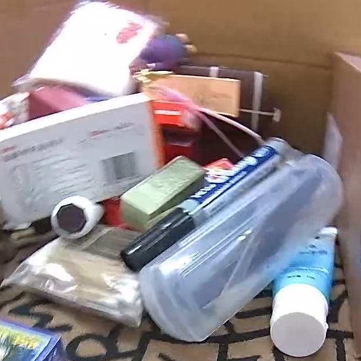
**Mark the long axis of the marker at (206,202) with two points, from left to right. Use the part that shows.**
(125,263) and (287,143)

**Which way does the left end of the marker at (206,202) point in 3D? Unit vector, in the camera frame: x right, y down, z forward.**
x=-0.68, y=0.46, z=-0.57

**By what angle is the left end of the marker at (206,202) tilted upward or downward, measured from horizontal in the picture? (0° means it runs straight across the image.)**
36 deg downward.

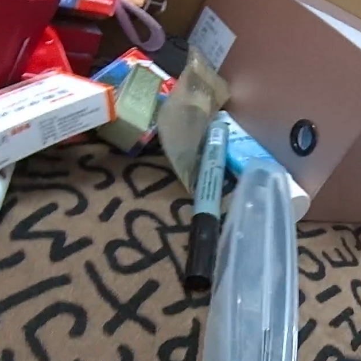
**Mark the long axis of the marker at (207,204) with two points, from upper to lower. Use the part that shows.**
(218,119) and (197,290)

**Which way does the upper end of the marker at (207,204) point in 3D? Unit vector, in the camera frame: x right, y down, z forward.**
x=0.13, y=-0.65, z=0.75

